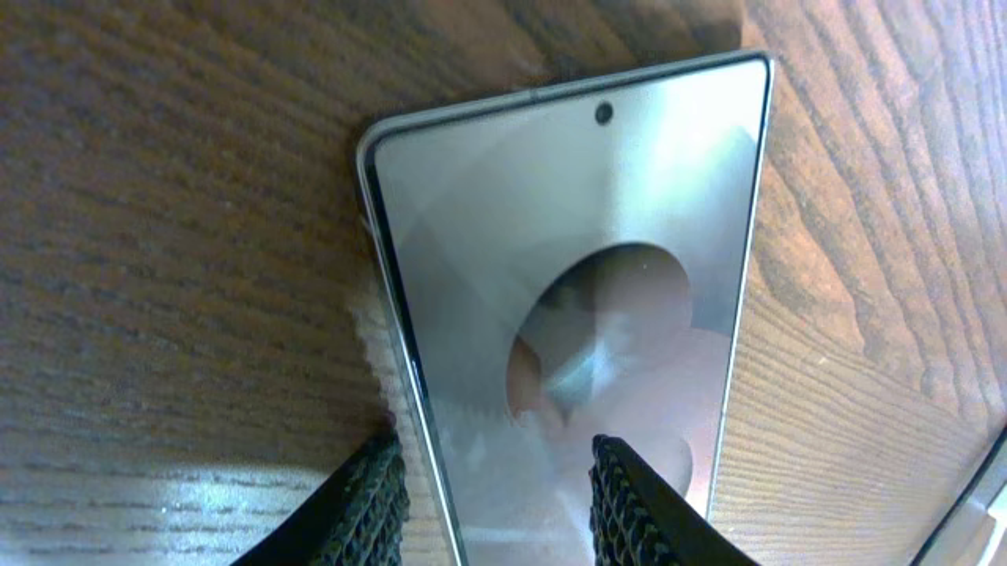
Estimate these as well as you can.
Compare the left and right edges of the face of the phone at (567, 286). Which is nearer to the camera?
left
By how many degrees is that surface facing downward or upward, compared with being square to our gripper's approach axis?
2° down
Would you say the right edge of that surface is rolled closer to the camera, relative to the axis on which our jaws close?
no
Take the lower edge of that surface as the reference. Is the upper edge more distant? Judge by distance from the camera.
no
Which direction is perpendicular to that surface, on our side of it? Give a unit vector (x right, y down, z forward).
(0.41, 0.43, -0.80)
